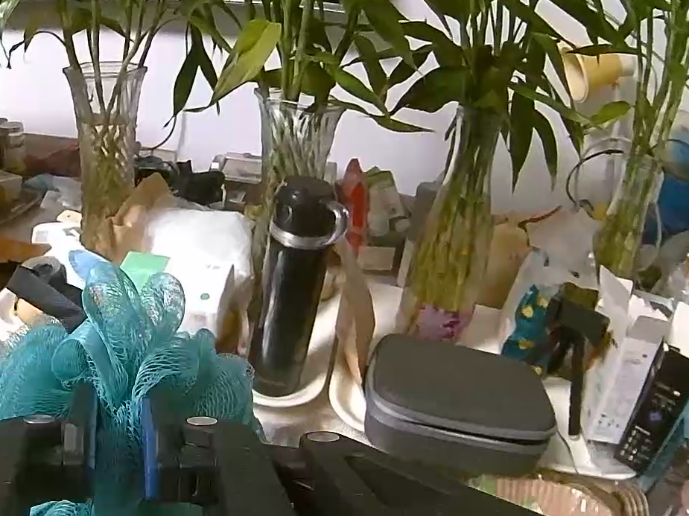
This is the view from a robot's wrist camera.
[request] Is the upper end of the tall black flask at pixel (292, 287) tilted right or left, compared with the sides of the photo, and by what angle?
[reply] 12 degrees right.
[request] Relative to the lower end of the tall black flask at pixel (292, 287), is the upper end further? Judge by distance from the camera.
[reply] No.
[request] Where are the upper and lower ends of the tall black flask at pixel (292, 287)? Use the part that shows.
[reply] (312, 177) and (267, 395)
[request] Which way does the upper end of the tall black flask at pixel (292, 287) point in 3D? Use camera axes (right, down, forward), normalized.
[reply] x=0.21, y=-0.86, z=-0.46
